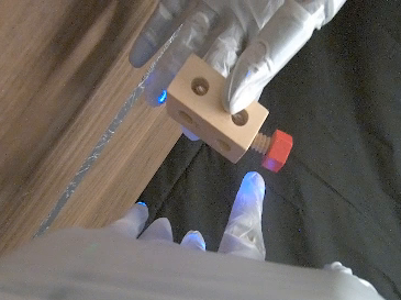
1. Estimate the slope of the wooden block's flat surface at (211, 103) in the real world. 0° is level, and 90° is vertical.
86°
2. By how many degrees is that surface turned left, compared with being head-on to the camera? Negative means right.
-10
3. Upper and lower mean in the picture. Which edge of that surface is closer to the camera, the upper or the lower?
lower
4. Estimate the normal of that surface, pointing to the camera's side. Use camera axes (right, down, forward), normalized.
(0.10, -0.35, -0.93)
